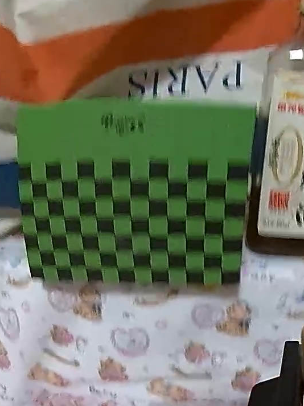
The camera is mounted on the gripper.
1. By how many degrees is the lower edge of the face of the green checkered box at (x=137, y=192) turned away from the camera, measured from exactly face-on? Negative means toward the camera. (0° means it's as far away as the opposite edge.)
15
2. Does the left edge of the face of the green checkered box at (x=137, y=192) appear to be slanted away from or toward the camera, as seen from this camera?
Away.
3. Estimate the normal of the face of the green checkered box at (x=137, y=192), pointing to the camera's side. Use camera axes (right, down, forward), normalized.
x=-0.16, y=0.28, z=-0.95
